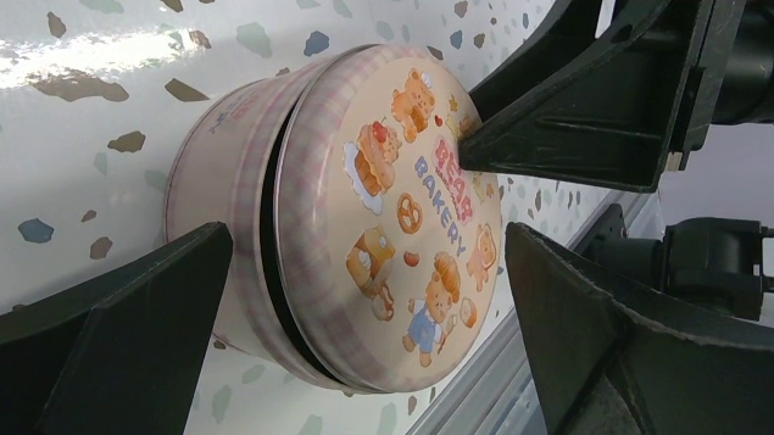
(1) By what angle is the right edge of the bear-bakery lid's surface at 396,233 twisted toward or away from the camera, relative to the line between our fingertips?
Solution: 50 degrees away
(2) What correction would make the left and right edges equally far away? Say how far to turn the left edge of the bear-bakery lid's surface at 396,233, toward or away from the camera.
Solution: turn it 51 degrees away from the camera
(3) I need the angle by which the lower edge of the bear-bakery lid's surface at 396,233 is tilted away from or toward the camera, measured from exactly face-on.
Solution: 0 degrees
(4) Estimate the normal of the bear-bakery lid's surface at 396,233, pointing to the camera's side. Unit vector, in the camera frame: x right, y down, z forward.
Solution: [0.77, -0.02, -0.64]
